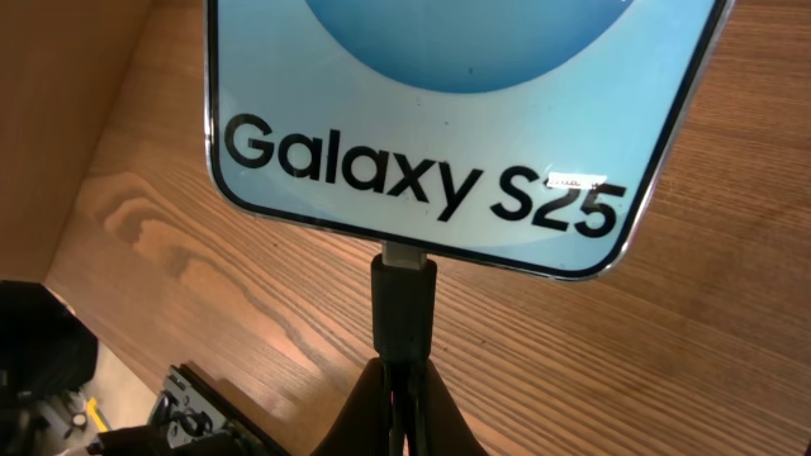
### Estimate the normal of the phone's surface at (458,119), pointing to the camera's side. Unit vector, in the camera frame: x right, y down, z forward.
[-0.17, 0.28, -0.94]

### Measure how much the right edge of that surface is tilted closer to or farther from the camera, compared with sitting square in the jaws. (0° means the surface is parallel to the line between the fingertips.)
10° closer

